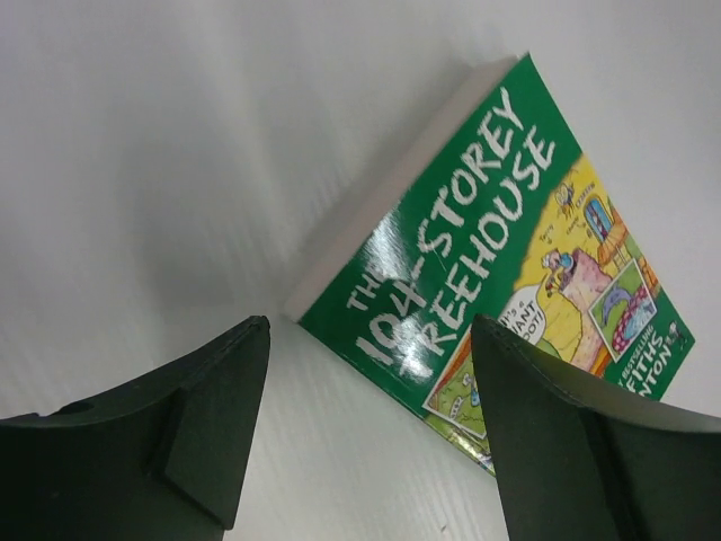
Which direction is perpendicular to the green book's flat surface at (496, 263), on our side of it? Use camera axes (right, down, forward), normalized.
(0.42, 0.16, -0.89)
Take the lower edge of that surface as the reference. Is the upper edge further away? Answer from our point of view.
No.
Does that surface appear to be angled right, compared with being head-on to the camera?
Yes.
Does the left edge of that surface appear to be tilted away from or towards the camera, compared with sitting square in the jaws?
Towards the camera.
